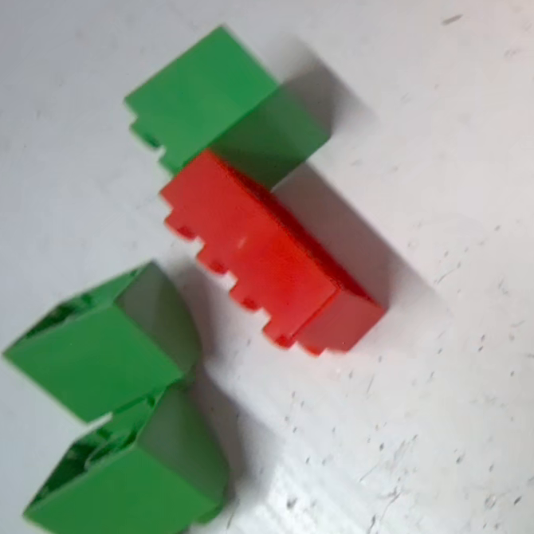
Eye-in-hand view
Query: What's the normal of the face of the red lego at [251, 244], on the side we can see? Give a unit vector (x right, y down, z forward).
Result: [-0.54, -0.27, -0.80]
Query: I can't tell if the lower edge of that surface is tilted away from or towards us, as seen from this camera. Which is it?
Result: Towards us
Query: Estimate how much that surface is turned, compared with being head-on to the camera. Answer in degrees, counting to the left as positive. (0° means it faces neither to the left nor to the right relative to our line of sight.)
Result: 35
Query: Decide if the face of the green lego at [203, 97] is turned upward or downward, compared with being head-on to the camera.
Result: Upward
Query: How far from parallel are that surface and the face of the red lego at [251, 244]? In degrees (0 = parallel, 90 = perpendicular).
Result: 2 degrees
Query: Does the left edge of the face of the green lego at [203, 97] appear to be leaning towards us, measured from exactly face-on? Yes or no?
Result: No
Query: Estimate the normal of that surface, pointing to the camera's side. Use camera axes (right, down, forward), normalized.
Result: [-0.51, -0.27, -0.82]
